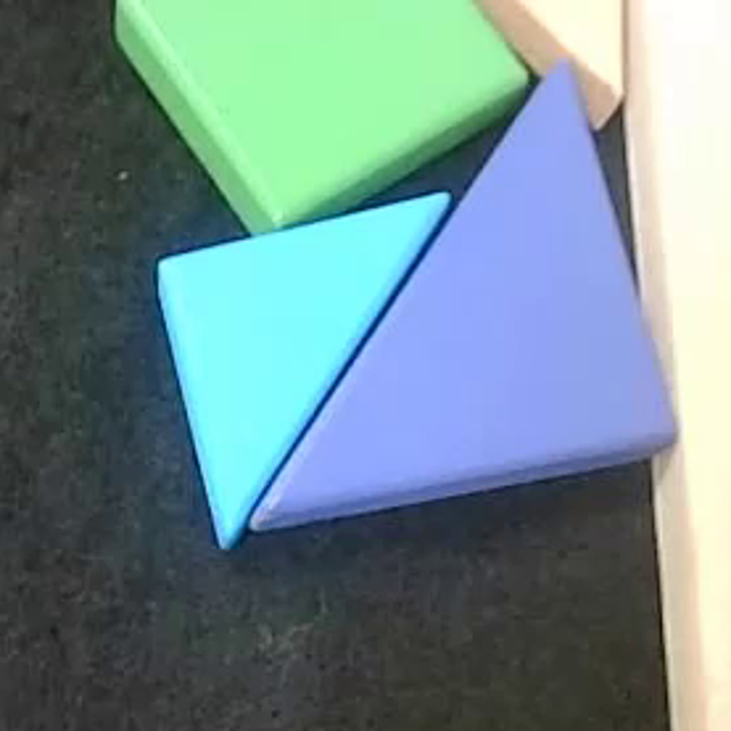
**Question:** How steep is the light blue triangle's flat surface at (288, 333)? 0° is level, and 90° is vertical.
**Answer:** 1 deg

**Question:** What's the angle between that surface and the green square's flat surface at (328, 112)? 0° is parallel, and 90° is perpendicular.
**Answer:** 1 deg

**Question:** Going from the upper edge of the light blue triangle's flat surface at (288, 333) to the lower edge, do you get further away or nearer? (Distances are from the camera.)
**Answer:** nearer

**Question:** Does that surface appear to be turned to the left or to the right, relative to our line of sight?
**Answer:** right

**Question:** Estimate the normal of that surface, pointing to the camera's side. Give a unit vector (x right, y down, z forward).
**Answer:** [0.20, -0.32, -0.93]

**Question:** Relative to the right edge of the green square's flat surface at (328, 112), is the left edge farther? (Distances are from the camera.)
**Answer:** no

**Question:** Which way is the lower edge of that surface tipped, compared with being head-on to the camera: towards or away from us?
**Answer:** towards

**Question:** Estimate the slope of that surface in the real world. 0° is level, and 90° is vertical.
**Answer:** 3 deg

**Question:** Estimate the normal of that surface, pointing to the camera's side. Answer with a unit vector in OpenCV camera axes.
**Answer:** [0.22, -0.33, -0.92]

